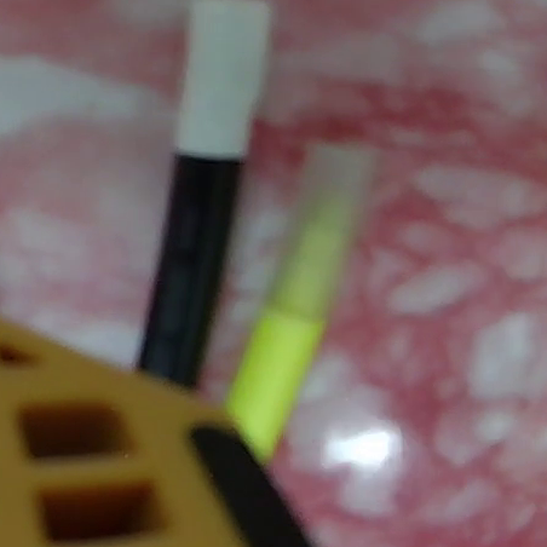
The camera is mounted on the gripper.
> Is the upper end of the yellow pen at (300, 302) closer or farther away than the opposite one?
closer
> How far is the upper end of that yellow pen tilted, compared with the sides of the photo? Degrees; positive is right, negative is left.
20
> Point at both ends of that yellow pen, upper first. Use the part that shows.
(350, 143) and (235, 454)
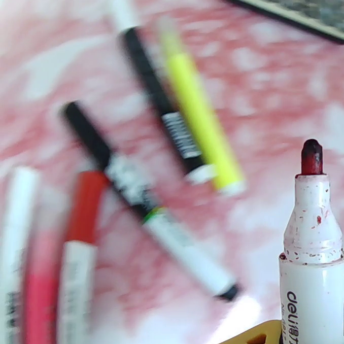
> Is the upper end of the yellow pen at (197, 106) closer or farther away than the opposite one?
farther away
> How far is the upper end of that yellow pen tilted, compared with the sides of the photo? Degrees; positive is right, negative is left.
-24
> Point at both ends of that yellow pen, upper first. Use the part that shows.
(161, 18) and (238, 193)
